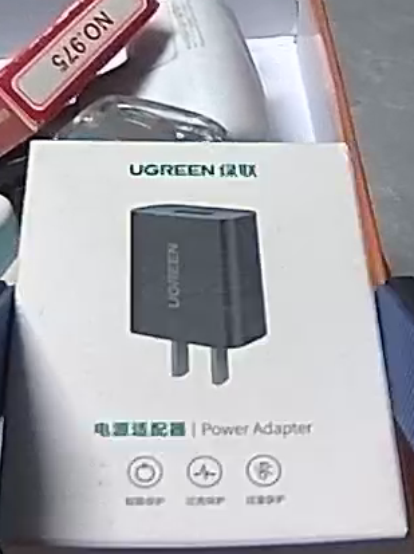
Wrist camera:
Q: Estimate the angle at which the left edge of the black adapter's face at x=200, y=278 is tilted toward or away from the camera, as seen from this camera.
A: 3° toward
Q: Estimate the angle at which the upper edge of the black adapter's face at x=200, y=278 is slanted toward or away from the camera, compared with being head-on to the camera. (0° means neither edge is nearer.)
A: 35° away
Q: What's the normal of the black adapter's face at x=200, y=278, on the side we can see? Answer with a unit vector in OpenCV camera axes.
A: [0.05, -0.57, -0.82]
